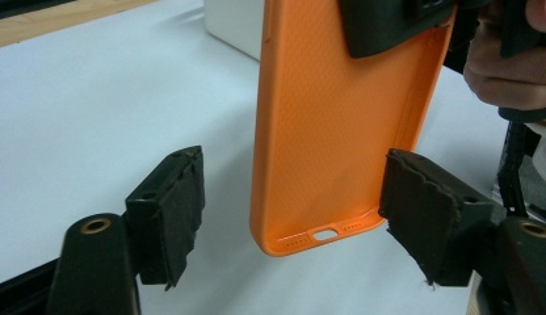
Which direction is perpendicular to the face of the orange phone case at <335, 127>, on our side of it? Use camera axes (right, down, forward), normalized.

x=0.40, y=0.43, z=-0.80

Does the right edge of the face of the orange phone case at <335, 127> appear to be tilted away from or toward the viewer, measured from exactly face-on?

Away

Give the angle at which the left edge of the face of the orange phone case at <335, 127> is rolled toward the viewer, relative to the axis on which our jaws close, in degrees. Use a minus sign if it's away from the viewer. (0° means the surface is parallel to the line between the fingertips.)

23

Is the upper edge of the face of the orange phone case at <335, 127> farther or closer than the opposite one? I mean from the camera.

Closer

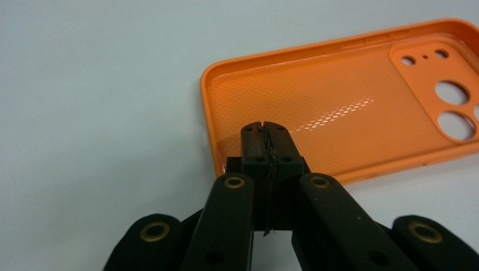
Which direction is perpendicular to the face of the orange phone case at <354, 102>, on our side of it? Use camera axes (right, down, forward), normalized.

x=-0.03, y=-0.44, z=-0.90

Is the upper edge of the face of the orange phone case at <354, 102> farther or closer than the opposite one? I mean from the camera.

Farther

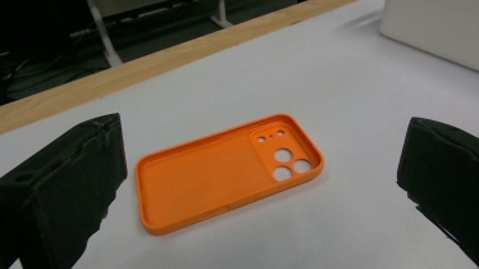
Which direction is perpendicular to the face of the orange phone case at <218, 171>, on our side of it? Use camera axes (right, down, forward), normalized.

x=-0.05, y=-0.68, z=-0.73

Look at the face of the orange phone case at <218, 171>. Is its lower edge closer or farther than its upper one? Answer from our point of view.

Closer

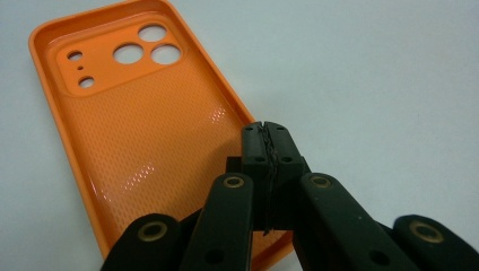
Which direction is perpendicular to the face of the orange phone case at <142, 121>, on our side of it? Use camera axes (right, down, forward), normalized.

x=0.09, y=-0.47, z=-0.88

